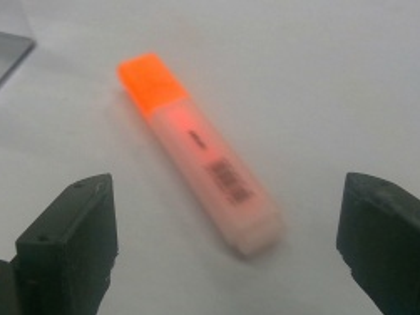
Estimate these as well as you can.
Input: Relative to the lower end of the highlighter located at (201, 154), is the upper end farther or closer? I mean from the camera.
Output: farther
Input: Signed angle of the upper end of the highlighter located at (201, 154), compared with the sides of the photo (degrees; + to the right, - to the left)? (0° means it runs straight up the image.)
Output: -35
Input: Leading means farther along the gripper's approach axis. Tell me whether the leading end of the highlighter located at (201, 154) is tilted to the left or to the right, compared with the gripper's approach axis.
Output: left
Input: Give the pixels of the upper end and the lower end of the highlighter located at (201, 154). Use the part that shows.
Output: (132, 55) and (266, 247)
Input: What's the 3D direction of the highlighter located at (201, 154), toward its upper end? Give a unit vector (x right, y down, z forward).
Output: x=-0.49, y=-0.69, z=0.53
